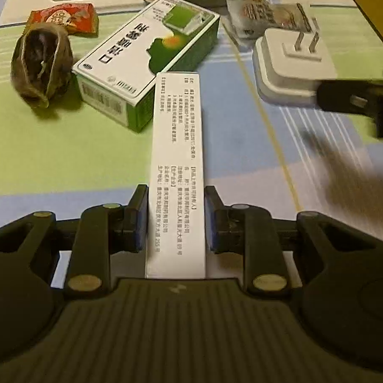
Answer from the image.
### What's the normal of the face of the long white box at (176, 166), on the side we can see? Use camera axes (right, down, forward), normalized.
[0.08, -0.36, -0.93]

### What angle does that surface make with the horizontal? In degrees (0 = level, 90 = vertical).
2 deg

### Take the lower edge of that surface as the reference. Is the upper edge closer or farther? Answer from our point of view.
Farther

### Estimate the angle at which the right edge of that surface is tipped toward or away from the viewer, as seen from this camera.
3 deg away

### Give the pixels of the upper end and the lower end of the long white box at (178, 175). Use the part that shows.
(177, 71) and (178, 278)

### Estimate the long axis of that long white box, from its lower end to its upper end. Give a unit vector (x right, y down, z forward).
[-0.02, -0.94, 0.35]

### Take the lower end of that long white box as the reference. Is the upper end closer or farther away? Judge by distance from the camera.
Farther away

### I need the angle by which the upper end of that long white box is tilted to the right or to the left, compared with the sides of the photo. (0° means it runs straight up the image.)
0 deg

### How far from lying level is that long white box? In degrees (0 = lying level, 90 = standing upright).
1 deg

